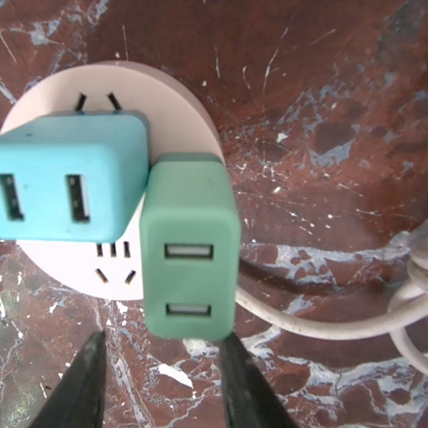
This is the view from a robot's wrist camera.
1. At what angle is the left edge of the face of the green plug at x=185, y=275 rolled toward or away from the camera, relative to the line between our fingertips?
away from the camera by 6 degrees
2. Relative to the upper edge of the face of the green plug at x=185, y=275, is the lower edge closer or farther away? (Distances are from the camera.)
farther away
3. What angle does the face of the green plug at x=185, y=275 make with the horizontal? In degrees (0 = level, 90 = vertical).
1 degree
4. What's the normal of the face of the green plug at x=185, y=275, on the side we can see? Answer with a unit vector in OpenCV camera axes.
(0.07, 0.46, -0.88)
